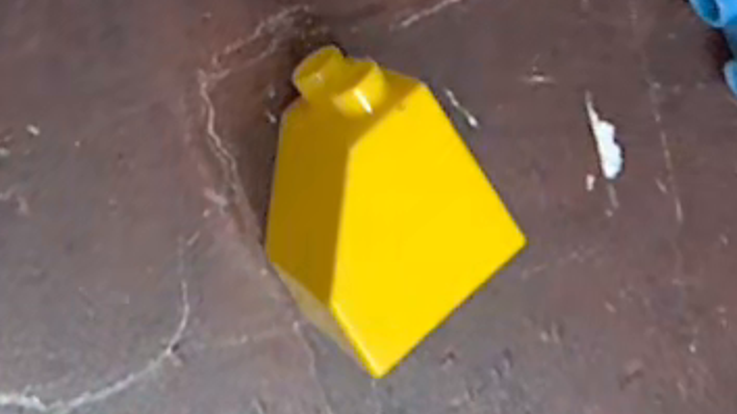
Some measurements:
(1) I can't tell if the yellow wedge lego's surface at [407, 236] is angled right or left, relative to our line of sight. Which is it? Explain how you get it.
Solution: Normal (right, down, forward): x=0.38, y=0.19, z=-0.90
Result: right
